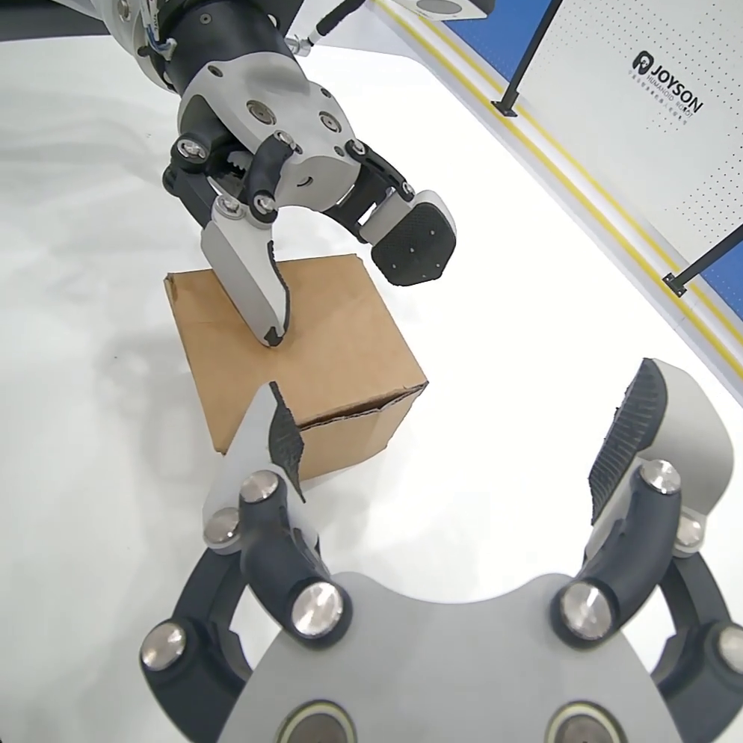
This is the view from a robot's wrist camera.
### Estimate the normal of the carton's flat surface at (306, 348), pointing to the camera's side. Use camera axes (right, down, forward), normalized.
(0.18, -0.43, -0.88)

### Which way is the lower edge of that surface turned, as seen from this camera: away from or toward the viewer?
Toward the viewer

